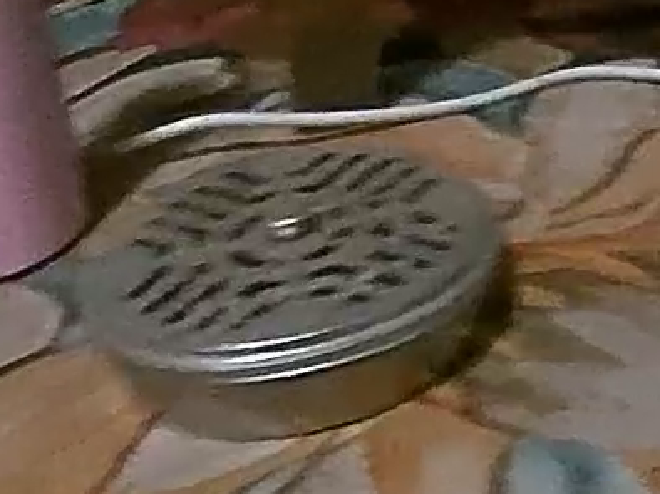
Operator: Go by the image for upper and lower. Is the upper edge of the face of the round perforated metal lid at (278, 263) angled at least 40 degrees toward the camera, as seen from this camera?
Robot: no
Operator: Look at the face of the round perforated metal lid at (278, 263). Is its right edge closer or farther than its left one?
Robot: closer
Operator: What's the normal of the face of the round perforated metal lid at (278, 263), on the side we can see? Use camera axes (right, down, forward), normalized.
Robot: [-0.10, -0.84, -0.54]
